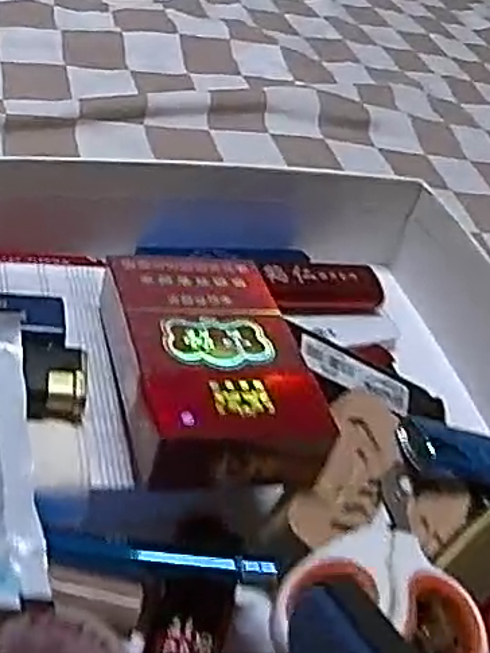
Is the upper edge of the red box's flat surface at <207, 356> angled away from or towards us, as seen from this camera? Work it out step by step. Normal (right, down, forward): x=0.24, y=-0.79, z=-0.57
Result: Away.
